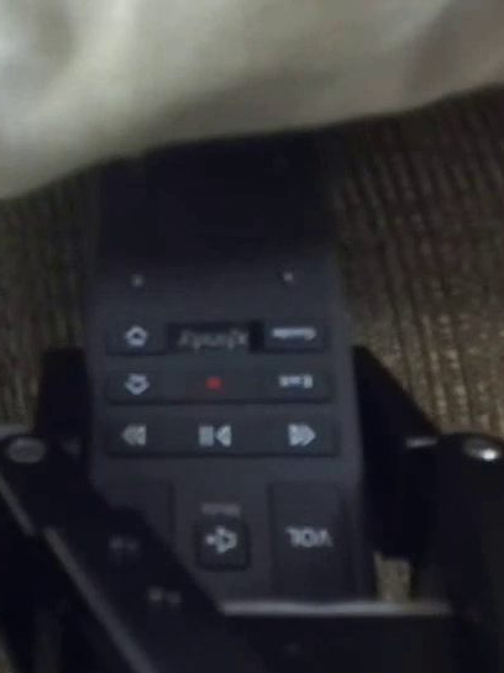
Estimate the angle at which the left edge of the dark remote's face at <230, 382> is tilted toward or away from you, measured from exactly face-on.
5 degrees toward me
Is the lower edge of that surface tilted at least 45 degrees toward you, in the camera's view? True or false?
False
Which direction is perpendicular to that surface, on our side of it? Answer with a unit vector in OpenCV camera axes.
[0.09, -0.40, -0.91]
